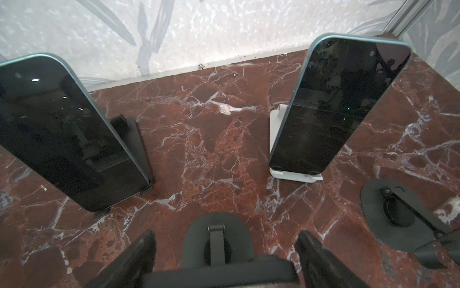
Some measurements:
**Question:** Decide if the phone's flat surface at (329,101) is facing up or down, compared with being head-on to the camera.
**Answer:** down

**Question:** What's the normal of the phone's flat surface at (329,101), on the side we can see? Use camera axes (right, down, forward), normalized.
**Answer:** (-0.10, 0.70, -0.71)

